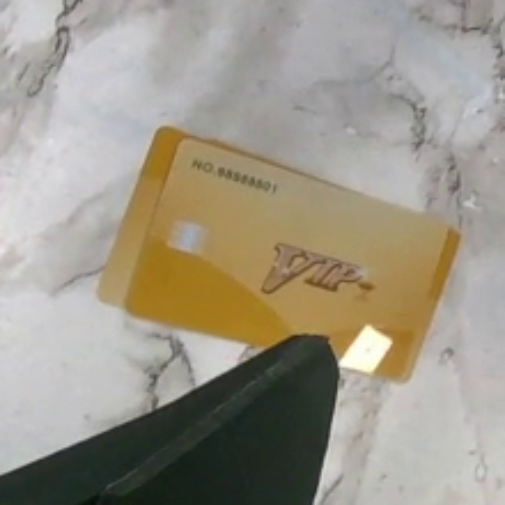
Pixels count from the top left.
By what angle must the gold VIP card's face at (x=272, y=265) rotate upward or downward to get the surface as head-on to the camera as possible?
Turn it upward by 7 degrees
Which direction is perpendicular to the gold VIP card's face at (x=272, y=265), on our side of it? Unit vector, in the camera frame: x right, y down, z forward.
[0.09, 0.11, -0.99]
